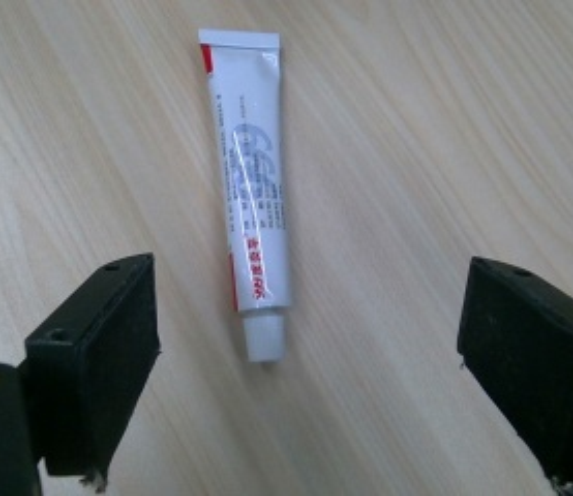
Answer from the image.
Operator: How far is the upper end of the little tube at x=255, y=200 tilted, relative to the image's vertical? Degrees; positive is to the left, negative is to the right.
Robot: 4
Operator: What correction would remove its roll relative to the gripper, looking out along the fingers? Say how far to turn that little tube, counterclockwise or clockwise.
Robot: turn it CW by 5°
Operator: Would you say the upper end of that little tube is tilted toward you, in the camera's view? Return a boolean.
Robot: false
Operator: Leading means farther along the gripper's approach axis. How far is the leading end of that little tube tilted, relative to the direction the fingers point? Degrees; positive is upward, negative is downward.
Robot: 58
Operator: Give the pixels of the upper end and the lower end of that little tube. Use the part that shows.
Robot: x=242, y=26 and x=266, y=361
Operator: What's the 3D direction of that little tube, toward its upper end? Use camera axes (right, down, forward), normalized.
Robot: [-0.09, -0.97, 0.24]
